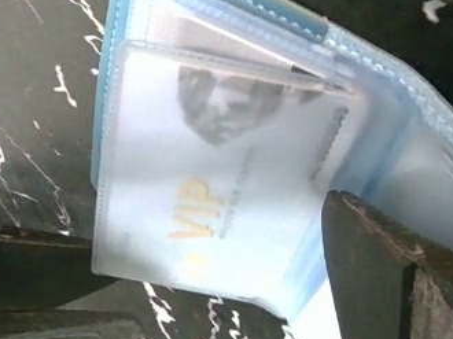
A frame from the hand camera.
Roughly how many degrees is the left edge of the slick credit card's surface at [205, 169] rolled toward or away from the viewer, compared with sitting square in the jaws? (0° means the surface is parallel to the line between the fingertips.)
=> 7° away from the viewer
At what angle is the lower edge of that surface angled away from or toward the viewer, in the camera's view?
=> 43° away from the viewer
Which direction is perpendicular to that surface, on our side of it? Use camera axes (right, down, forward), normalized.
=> x=-0.05, y=0.68, z=-0.74
